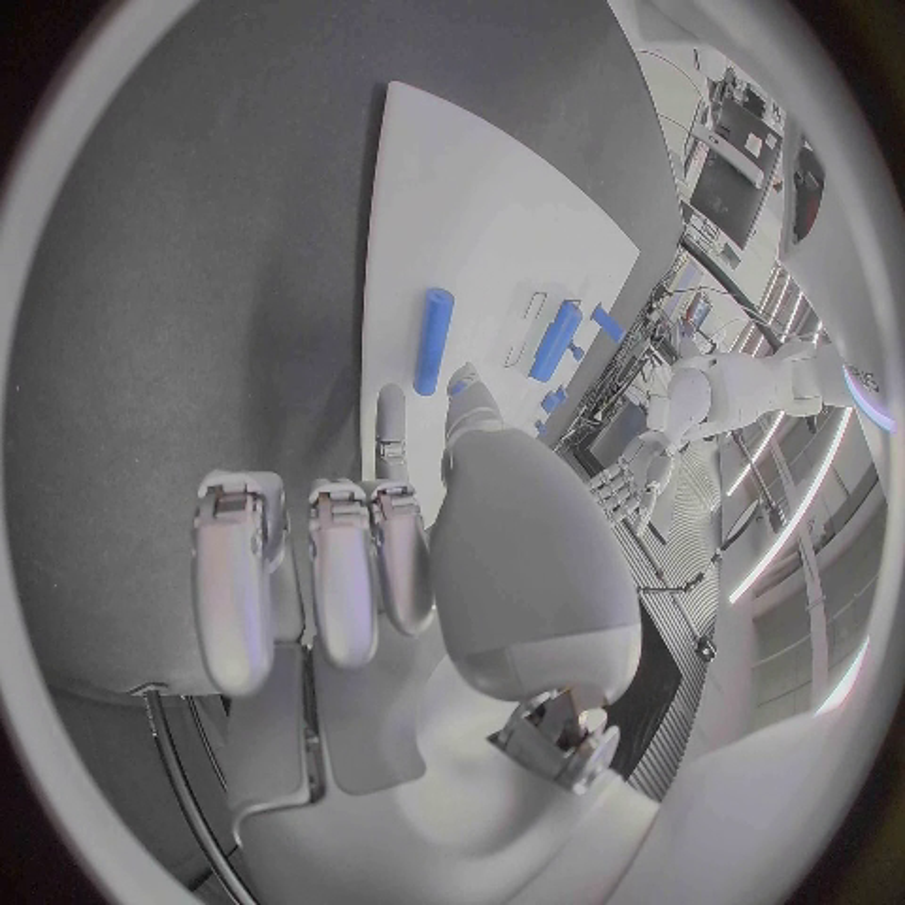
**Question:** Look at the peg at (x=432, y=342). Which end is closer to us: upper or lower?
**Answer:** Upper.

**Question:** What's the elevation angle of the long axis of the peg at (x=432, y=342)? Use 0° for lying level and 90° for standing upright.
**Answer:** 2°.

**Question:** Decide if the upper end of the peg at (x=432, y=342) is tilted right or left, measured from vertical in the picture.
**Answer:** Right.

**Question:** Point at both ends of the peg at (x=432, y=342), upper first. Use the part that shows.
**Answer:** (x=442, y=288) and (x=423, y=395)

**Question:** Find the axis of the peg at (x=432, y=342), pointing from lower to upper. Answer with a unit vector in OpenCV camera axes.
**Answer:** [0.23, -0.58, -0.78]

